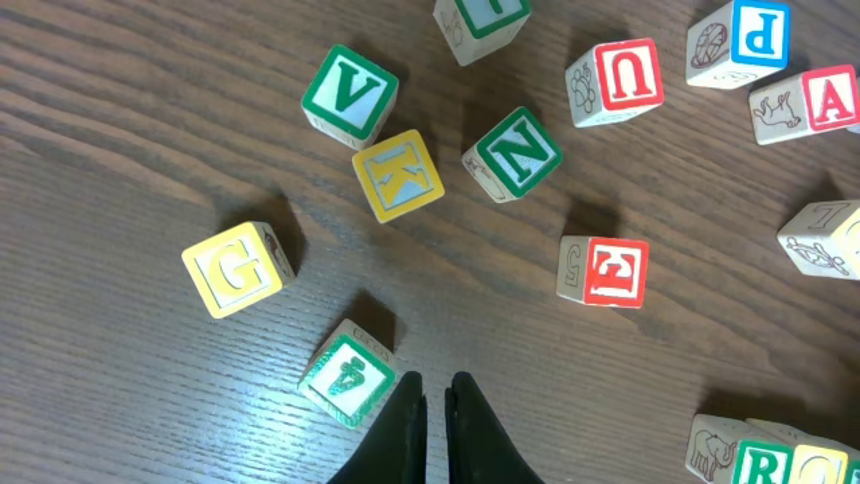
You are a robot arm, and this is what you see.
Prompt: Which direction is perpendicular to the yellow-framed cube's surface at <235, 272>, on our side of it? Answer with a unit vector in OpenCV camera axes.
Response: [0.13, 0.01, -0.99]

